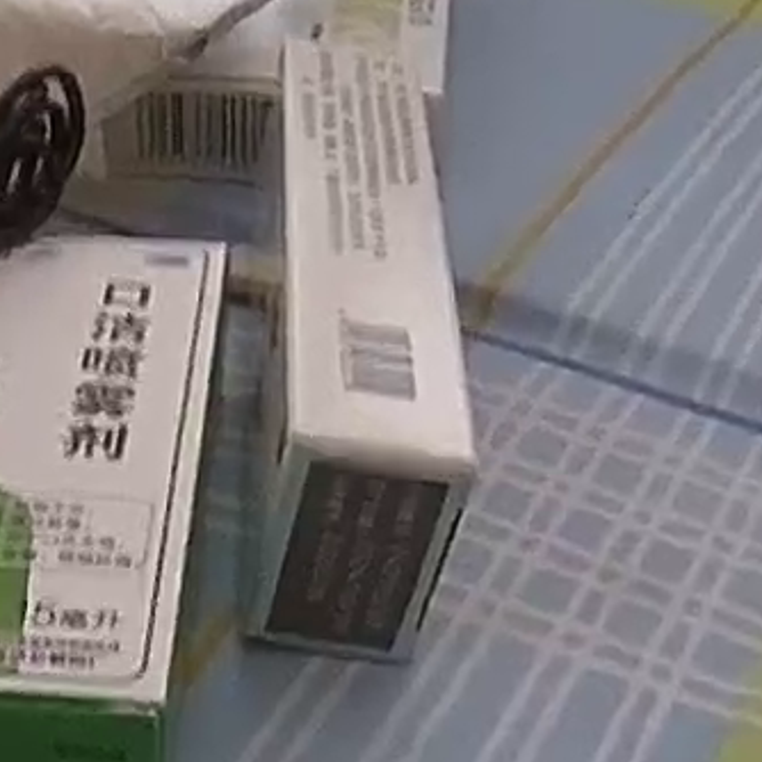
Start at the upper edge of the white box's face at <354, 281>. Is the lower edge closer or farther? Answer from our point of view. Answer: closer
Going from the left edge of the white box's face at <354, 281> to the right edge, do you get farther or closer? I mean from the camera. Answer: farther
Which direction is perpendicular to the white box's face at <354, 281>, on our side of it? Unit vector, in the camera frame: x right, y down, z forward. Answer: x=0.22, y=-0.78, z=-0.58
